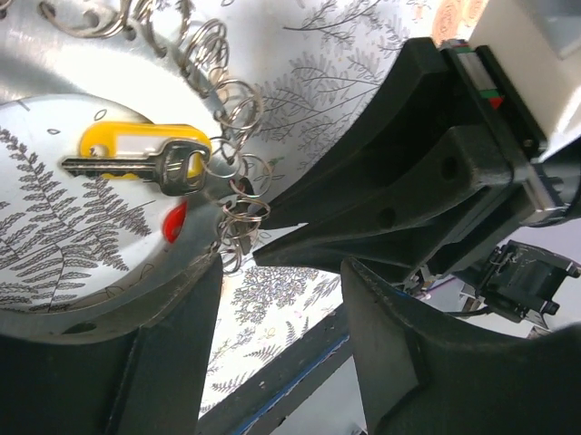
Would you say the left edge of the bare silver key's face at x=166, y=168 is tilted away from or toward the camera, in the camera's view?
Toward the camera
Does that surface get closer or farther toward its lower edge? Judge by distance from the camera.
Farther
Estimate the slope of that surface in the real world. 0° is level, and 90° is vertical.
4 degrees
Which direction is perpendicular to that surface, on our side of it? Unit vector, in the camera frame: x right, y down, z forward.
[0.64, 0.46, -0.61]
